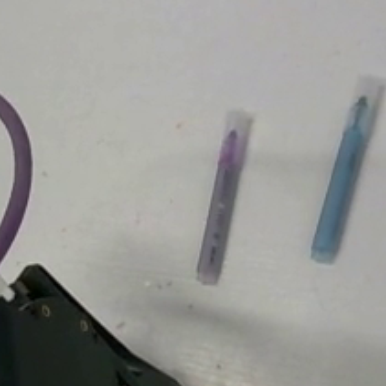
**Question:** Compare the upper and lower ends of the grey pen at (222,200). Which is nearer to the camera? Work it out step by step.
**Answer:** Ends: upper (240,112); lower (206,284)
Axis, lower to upper (right, down, forward): (0.16, -0.89, 0.43)
Result: the lower end

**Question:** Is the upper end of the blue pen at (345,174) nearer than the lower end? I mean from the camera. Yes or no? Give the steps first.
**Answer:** Ends: upper (371,80); lower (320,261)
Axis, lower to upper (right, down, forward): (0.25, -0.88, 0.40)
Result: no

